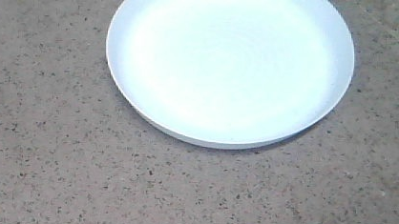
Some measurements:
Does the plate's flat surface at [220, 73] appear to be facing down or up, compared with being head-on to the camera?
up

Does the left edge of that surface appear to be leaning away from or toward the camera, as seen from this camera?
toward the camera

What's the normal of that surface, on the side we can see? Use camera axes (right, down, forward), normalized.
x=0.09, y=-0.63, z=-0.77

